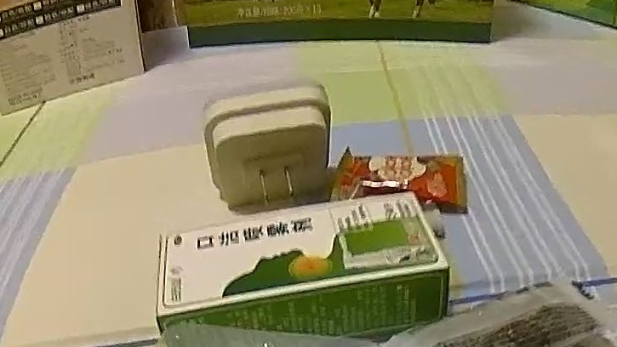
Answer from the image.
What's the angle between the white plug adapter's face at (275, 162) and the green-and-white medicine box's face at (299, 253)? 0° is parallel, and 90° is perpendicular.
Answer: 81 degrees
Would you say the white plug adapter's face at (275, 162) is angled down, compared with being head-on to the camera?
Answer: yes
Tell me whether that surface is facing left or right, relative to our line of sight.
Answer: right
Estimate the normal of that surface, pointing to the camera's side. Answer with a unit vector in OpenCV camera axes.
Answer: (0.18, 0.63, -0.75)
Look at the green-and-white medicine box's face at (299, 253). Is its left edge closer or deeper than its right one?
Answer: deeper
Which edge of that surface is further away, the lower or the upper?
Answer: the upper edge
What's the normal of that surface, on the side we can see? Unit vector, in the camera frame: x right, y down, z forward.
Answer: (-0.07, -0.85, -0.52)
